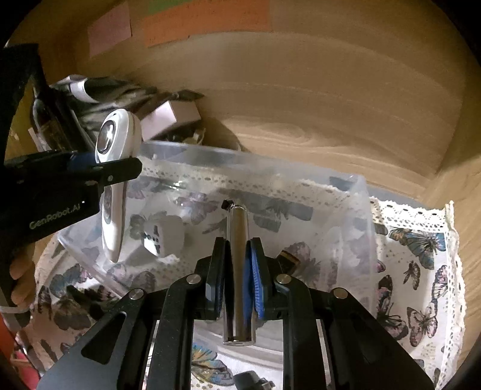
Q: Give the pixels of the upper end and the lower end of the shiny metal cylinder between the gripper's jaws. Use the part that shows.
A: [238, 203] and [238, 345]
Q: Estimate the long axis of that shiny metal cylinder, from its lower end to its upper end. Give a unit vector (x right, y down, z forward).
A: [-0.01, -0.78, 0.63]
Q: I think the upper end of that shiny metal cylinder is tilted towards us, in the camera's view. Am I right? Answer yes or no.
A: No
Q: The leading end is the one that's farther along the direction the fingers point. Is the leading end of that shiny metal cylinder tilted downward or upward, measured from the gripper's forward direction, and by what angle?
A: 37° up
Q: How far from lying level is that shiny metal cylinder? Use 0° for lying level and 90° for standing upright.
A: 4°
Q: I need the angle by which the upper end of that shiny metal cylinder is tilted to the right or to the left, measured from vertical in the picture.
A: 0°
